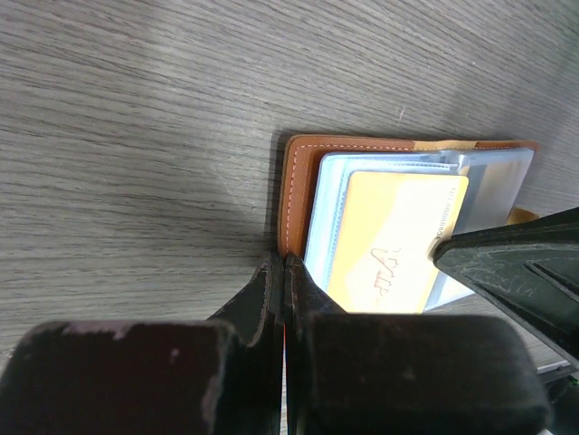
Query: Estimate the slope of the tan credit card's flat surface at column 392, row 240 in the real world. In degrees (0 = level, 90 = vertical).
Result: 7 degrees
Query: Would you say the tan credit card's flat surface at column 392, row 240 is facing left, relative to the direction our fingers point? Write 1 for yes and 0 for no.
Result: 0
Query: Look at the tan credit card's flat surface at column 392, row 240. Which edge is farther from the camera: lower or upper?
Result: lower
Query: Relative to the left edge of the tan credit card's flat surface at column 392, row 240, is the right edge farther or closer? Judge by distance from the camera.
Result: farther
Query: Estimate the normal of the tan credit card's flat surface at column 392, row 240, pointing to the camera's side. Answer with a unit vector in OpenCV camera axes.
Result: (0.34, 0.40, -0.85)
